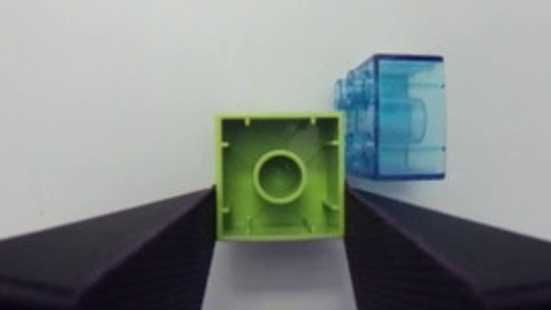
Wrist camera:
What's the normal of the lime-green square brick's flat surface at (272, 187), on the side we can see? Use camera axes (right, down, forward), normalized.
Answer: (0.05, 0.06, -1.00)
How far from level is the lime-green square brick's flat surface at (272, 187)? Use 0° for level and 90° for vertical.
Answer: 3°.
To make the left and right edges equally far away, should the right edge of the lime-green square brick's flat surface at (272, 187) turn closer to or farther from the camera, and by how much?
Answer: Turn it 3° closer to the camera.
